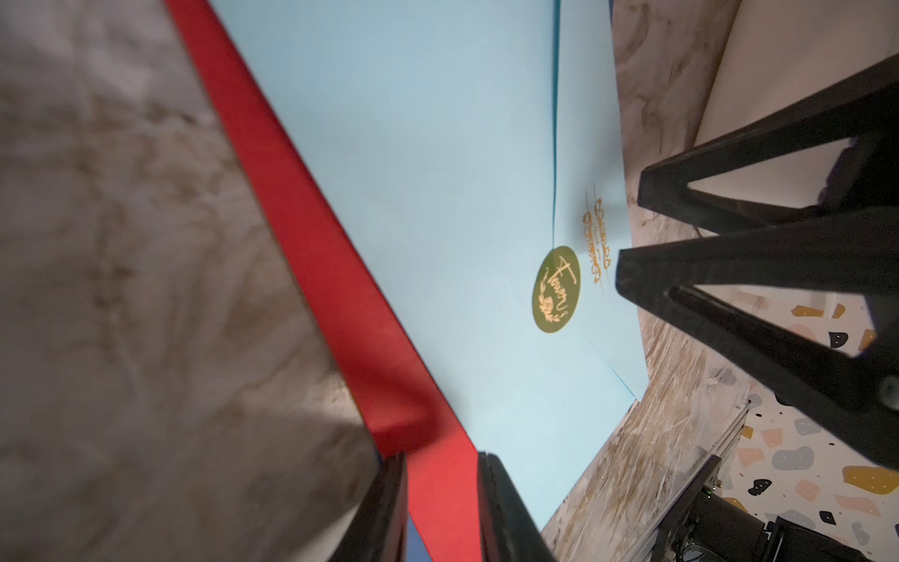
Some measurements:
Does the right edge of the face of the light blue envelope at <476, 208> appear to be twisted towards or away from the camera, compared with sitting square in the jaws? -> away
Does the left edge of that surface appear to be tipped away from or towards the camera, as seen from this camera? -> towards
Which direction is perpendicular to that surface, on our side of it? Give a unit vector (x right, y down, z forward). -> x=0.60, y=0.21, z=-0.77
